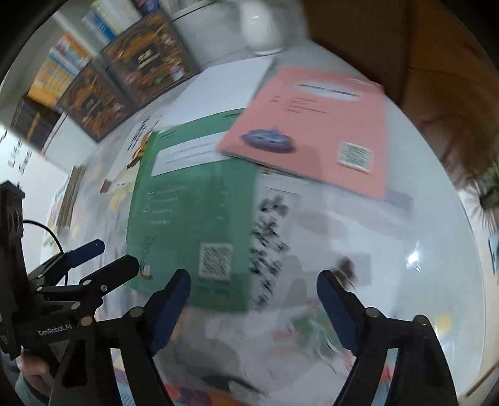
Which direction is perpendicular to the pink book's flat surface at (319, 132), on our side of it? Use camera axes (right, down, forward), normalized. x=-0.25, y=-0.45, z=-0.86
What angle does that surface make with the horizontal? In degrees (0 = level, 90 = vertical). 3°.
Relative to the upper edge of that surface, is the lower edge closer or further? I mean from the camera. Closer.
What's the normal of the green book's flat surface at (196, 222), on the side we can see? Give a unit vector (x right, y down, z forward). x=-0.31, y=-0.40, z=-0.86
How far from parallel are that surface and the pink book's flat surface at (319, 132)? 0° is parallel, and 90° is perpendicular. 4°.
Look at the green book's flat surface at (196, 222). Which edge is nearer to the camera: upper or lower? Lower.
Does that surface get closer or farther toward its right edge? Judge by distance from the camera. Closer.
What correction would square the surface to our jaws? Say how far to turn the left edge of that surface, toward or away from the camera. Turn it 18° toward the camera.
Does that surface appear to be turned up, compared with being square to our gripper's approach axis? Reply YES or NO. YES
